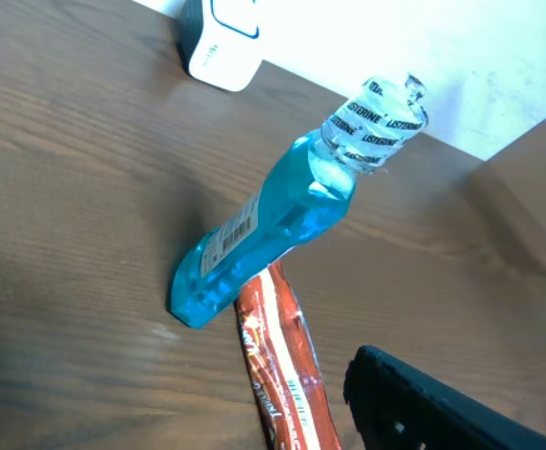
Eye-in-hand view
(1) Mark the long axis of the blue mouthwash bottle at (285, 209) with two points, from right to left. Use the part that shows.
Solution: (420, 82) and (172, 313)
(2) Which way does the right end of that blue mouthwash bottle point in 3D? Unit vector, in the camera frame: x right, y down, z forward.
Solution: x=0.64, y=-0.62, z=-0.45
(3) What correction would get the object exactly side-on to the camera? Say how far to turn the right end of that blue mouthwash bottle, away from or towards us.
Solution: turn it 28 deg away from us
